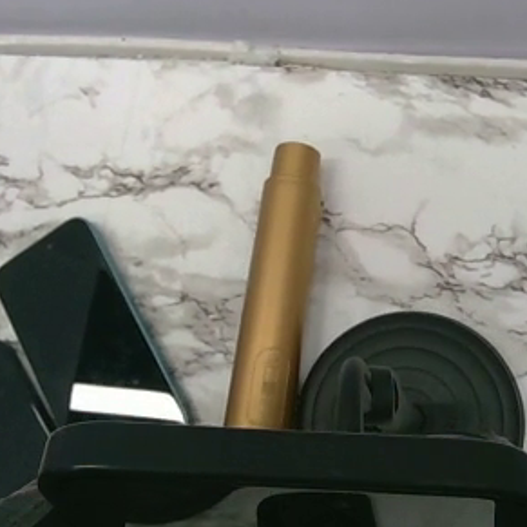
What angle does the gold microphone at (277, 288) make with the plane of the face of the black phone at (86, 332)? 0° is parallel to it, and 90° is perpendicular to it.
4°.
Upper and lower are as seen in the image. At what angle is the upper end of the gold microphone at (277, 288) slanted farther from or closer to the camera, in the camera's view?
15° farther from the camera.
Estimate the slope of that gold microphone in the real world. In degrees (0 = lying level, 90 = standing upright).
3°.
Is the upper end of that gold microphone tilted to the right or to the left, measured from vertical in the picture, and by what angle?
10° to the right.
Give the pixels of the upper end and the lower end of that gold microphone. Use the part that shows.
(302, 143) and (253, 430)
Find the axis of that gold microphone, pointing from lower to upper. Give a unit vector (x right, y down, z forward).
(0.17, -0.94, 0.29)
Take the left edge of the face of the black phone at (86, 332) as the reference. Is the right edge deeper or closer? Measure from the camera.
Closer.
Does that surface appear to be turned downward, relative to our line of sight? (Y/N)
N
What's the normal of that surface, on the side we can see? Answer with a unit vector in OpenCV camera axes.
(-0.32, -0.26, -0.91)
